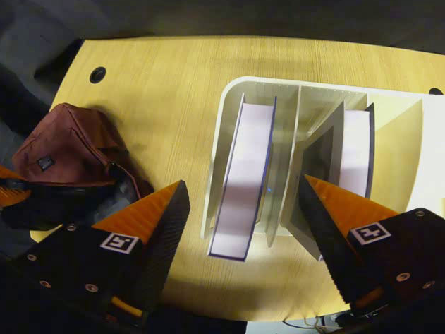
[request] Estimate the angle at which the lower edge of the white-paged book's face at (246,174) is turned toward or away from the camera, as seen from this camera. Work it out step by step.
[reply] Normal (right, down, forward): x=-0.10, y=-0.09, z=-0.99
Result: 3° toward the camera
